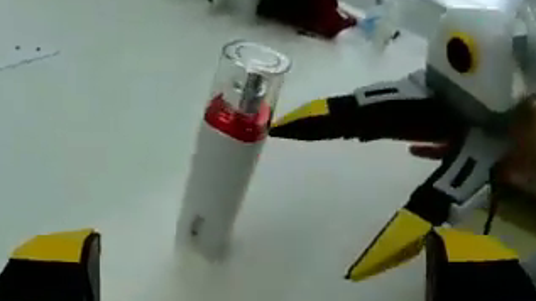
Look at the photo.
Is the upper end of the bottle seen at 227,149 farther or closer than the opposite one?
closer

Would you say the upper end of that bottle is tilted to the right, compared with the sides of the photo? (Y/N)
Y

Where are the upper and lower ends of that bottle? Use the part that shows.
261,44 and 194,254

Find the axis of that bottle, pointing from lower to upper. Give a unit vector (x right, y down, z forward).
(0.31, -0.81, -0.49)

